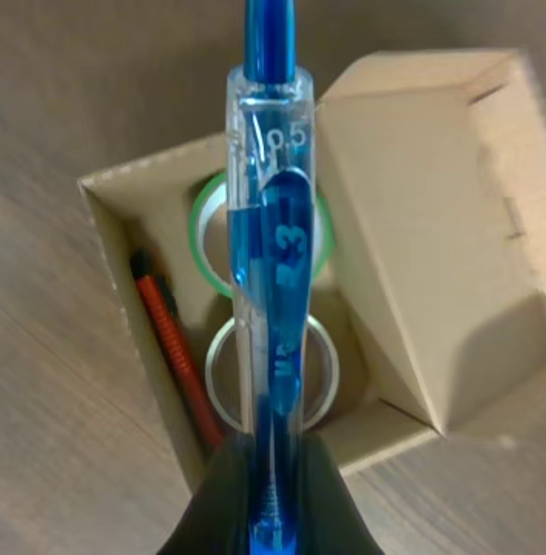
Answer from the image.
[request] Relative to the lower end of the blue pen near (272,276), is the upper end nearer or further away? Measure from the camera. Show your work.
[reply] Ends: upper (269,0); lower (276,552)
Axis, lower to upper (right, down, forward): x=-0.01, y=-0.98, z=-0.19
Result: nearer
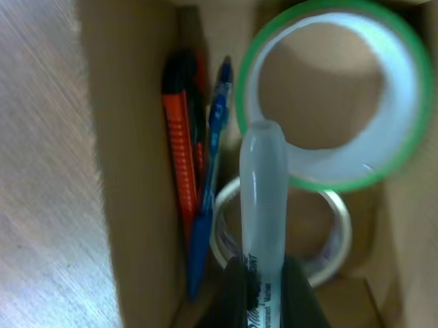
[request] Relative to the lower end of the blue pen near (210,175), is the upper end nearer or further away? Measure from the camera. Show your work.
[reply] Ends: upper (227,57); lower (193,299)
Axis, lower to upper (right, down, forward): x=0.14, y=-0.98, z=-0.13
Result: nearer
